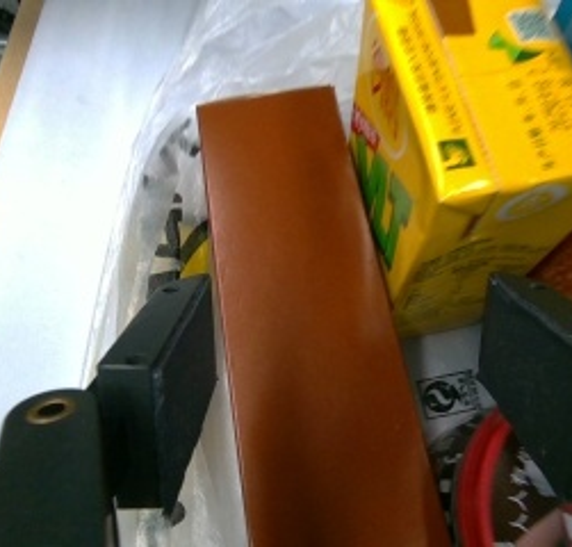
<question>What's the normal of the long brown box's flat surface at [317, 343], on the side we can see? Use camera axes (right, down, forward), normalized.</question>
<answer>x=-0.04, y=-0.40, z=-0.92</answer>
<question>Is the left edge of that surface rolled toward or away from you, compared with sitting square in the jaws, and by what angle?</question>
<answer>away by 1°</answer>
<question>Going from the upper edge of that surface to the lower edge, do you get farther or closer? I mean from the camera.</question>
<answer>closer</answer>
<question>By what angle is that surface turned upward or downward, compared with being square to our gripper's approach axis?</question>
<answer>up by 40°</answer>
